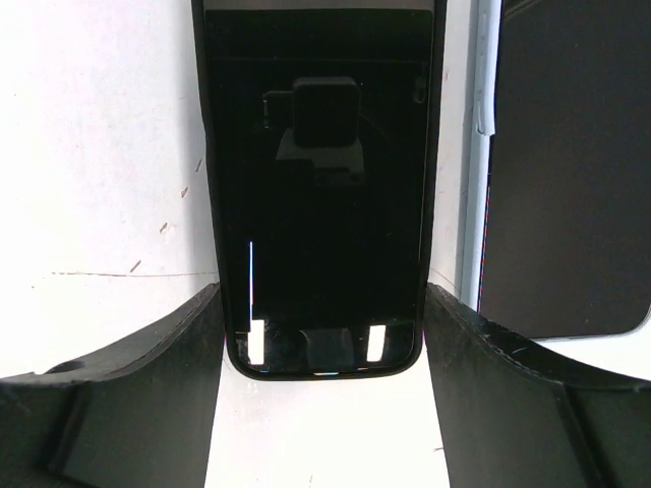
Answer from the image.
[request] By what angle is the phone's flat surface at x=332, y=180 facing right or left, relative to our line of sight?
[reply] 3 deg right
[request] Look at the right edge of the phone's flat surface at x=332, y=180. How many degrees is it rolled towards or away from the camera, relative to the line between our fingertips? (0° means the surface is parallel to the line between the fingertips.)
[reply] 3 deg away
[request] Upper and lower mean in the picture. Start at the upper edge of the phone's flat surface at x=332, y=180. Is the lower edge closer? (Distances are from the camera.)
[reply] No
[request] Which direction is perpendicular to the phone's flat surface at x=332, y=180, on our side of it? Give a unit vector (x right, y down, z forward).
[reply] [0.04, 0.30, -0.95]
